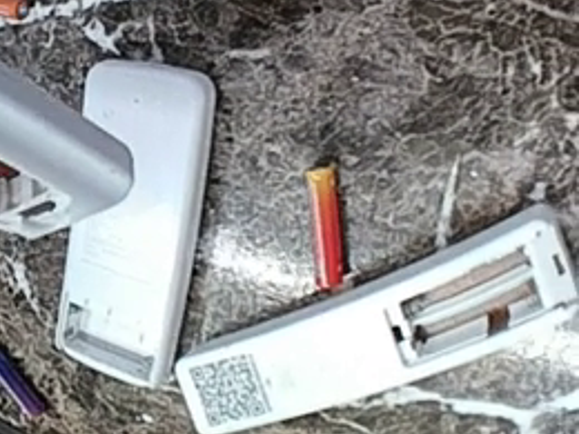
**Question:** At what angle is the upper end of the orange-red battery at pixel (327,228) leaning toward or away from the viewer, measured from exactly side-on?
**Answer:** 13° toward the viewer

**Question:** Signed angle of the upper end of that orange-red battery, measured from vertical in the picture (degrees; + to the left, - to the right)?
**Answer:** 4

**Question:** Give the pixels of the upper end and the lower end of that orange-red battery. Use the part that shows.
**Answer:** (322,167) and (330,290)

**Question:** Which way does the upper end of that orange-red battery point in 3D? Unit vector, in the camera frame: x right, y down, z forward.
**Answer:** (-0.11, -0.97, -0.21)

